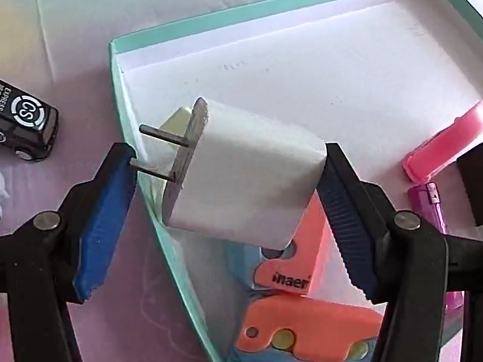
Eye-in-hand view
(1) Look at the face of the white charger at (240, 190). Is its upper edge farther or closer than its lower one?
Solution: Closer.
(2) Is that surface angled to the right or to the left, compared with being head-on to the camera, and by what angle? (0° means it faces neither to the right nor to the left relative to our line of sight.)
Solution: To the right by 6 deg.
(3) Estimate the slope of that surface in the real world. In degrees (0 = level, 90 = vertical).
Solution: 50 deg.
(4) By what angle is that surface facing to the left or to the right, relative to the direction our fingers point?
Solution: To the right by 2 deg.
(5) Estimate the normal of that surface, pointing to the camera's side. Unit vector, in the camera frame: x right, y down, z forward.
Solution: [0.09, 0.49, -0.87]
